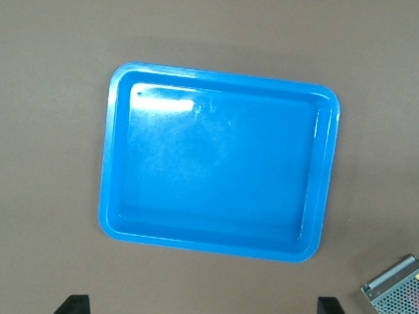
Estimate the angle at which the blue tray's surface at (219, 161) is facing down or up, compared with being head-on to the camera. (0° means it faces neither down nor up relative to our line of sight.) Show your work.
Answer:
Normal (right, down, forward): [-0.05, 0.08, -1.00]
Result: 5 degrees down
